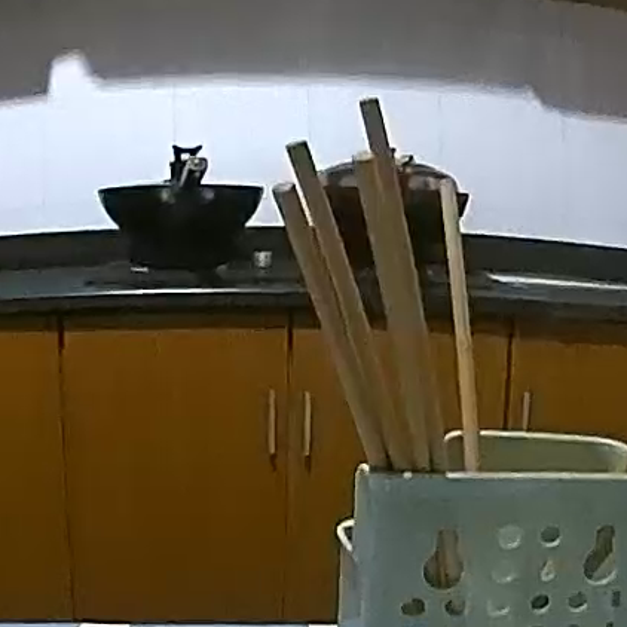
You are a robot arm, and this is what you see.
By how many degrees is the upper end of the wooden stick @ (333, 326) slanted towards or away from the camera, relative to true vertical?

22 deg towards the camera

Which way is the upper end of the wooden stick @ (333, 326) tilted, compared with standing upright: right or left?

left

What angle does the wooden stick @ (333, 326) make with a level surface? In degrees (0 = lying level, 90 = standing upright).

62 deg

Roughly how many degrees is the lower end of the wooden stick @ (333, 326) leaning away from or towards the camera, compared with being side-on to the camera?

27 deg away from the camera

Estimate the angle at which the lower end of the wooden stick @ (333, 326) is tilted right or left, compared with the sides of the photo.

19 deg right

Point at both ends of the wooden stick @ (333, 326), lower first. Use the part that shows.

(380, 470) and (282, 183)

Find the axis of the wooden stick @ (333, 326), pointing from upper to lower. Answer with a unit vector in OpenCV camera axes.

x=0.29, y=0.86, z=0.43

